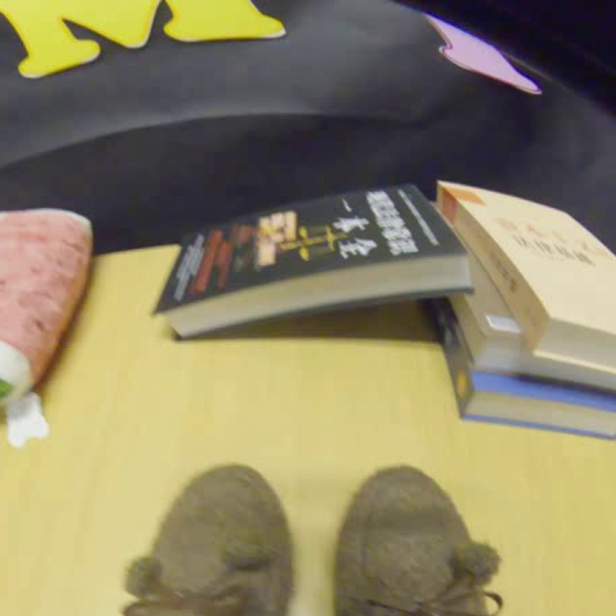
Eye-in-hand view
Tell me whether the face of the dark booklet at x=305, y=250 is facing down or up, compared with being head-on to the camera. Up
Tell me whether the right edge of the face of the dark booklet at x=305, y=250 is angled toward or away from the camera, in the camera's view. Toward
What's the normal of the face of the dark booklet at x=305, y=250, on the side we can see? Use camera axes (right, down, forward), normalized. (-0.33, -0.73, -0.60)
